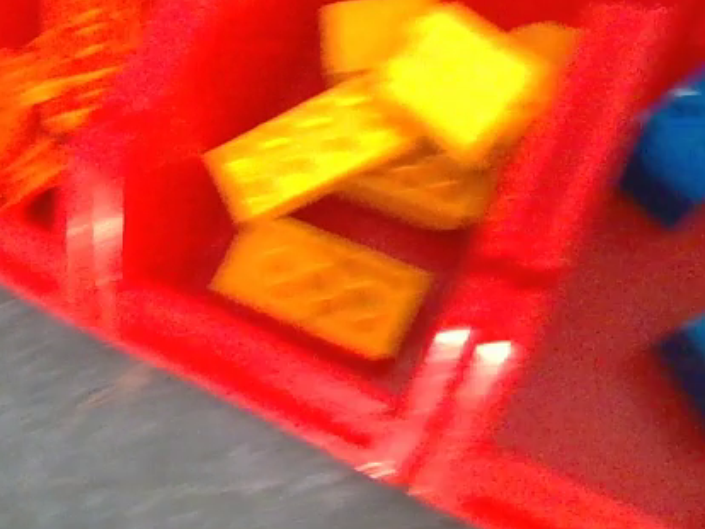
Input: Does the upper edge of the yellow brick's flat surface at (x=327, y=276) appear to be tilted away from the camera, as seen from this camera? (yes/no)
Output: Yes.
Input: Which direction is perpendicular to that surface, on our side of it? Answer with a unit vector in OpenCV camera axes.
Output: [-0.04, -0.32, -0.94]
